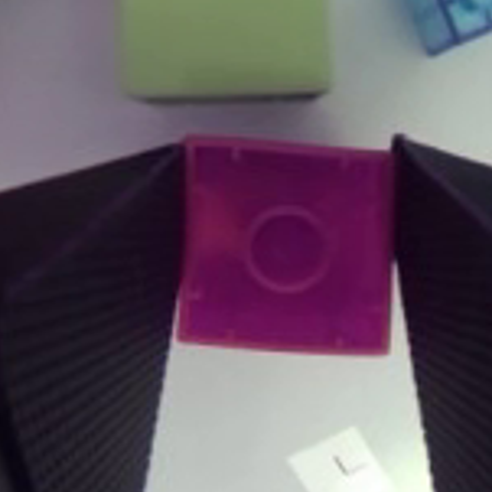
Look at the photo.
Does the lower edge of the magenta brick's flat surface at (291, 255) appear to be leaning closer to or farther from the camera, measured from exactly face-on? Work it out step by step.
Normal (right, down, forward): [-0.11, 0.26, -0.96]
Result: Farther
